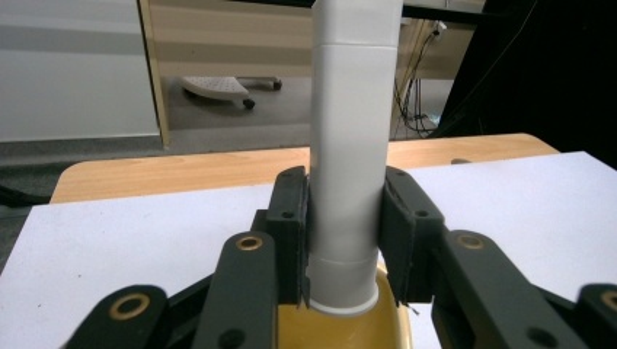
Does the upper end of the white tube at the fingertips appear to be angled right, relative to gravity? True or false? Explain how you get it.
Ends: upper (359, 0); lower (338, 315)
Axis, lower to upper (right, down, forward): [0.03, -0.96, -0.28]
Up: [0.14, -0.78, -0.61]
Result: False.
